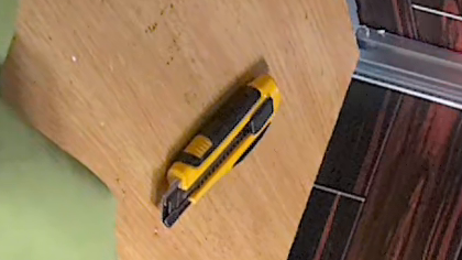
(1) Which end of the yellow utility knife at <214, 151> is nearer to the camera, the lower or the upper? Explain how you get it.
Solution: Ends: upper <274, 83>; lower <157, 217>
Axis, lower to upper (right, down, forward): (0.51, -0.50, 0.70)
Result: the lower end
